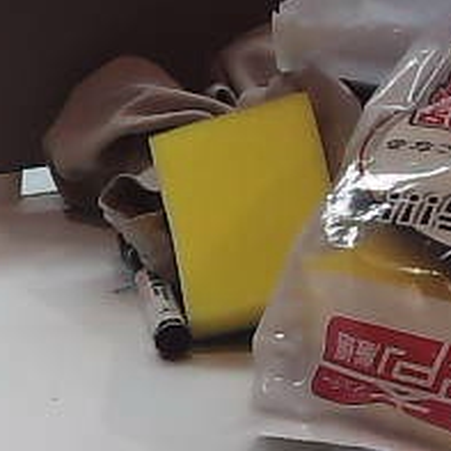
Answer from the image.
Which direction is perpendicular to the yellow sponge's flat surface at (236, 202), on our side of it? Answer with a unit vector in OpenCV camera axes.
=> x=-0.08, y=-0.44, z=-0.89
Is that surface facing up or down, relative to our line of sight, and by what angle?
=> up by 27°
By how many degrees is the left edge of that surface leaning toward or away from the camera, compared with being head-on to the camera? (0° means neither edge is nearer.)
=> away by 5°
